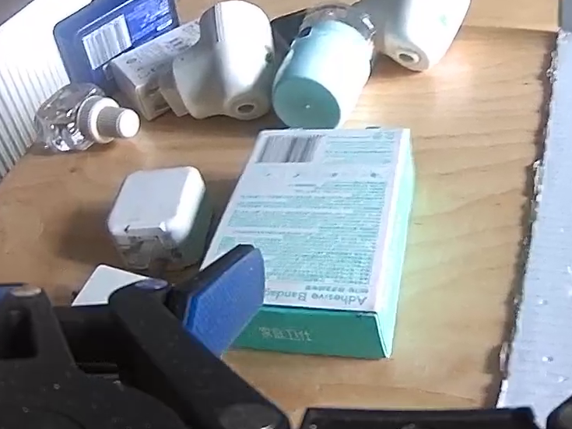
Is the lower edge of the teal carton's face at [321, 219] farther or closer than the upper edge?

closer

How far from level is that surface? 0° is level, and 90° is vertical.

2°

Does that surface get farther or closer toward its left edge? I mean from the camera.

farther

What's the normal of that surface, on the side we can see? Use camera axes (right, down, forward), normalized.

x=-0.24, y=-0.68, z=-0.69

